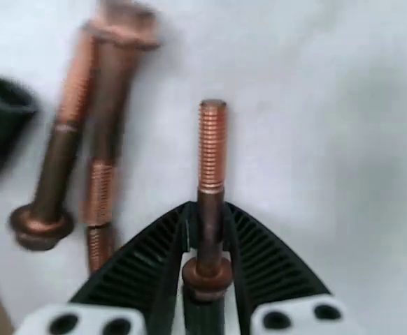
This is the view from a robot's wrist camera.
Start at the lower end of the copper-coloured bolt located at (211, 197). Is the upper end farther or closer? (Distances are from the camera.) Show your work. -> Ends: upper (215, 100); lower (206, 301)
Axis, lower to upper (right, down, forward): [0.03, -0.94, -0.33]
Result: closer
